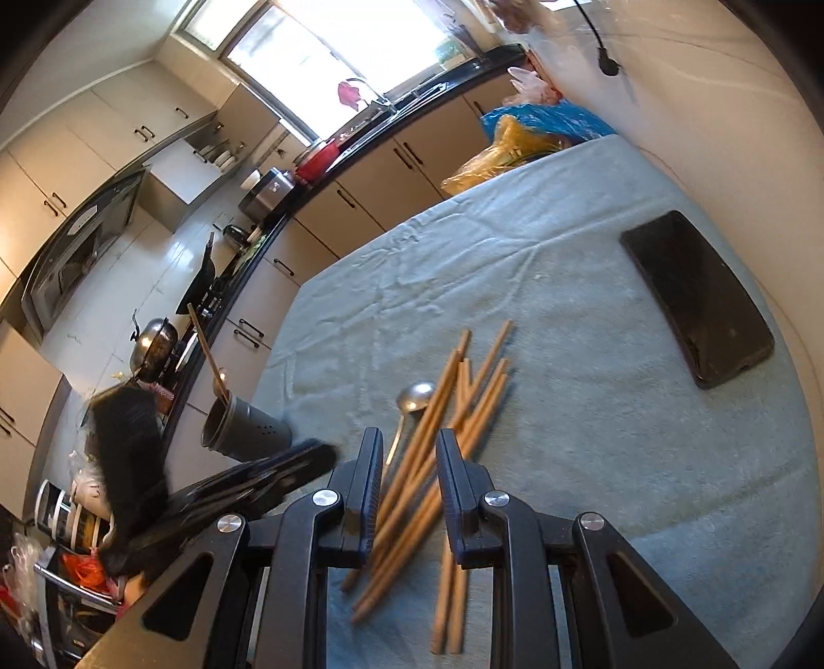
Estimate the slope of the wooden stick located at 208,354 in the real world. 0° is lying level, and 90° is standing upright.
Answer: 55°
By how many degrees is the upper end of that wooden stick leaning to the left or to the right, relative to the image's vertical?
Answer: left by 22°
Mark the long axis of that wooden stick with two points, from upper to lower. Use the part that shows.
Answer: 189,303 and 230,403
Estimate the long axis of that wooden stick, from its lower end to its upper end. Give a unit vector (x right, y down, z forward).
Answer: x=-0.27, y=-0.93, z=-0.25
